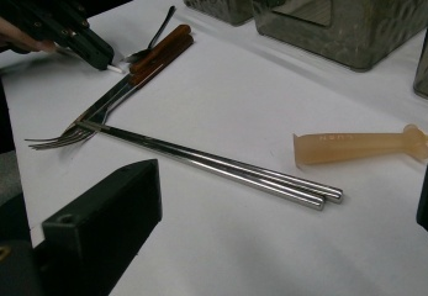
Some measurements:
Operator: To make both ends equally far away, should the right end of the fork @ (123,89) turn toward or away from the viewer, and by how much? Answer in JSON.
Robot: {"turn": "toward", "degrees": 22}
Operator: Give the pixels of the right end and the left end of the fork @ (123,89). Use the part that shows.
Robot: (191,29) and (47,157)
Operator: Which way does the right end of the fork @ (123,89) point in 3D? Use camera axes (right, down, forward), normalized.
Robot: [0.55, -0.74, 0.39]
